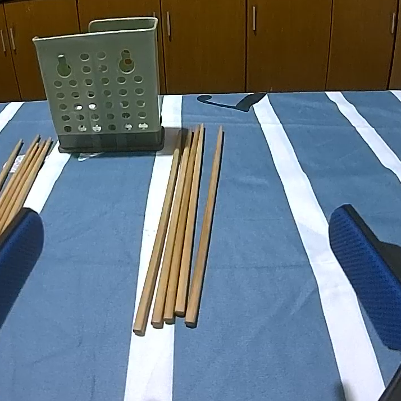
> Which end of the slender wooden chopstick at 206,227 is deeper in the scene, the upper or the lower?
Upper
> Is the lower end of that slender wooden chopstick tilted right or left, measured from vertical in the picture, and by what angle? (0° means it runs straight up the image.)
9° left
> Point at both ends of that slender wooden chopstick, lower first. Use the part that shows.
188,327 and 222,126
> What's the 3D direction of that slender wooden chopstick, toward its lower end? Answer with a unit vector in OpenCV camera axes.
(-0.12, 0.65, -0.75)
